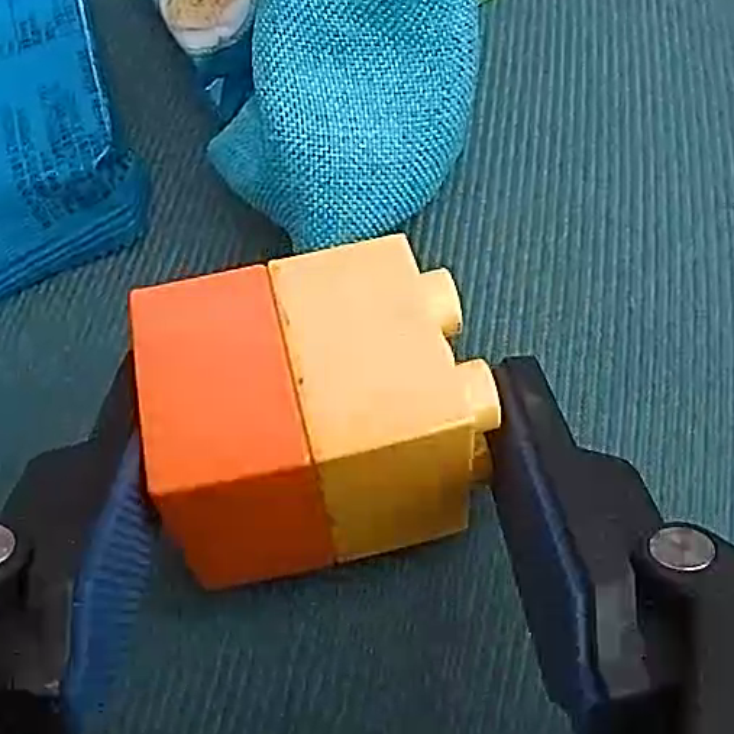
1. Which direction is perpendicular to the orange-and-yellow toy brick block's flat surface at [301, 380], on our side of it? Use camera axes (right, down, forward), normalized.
(-0.09, -0.50, -0.86)
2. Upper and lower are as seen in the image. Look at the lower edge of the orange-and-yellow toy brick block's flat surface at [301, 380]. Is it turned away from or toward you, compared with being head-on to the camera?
Toward me
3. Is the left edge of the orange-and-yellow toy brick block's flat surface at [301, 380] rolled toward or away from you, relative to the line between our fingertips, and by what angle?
Away from me by 8°
